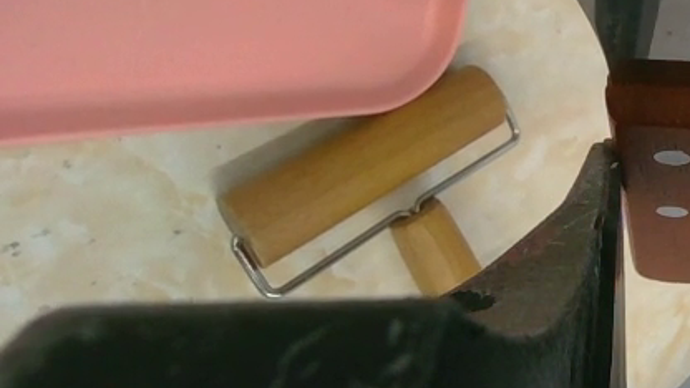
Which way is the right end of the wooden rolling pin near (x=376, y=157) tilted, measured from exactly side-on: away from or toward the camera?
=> away
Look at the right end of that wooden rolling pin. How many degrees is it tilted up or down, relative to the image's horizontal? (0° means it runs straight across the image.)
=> up by 30°
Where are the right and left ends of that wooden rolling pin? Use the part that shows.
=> (x=496, y=86) and (x=237, y=238)
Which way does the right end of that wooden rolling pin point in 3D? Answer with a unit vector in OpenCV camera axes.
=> [0.83, -0.52, 0.20]
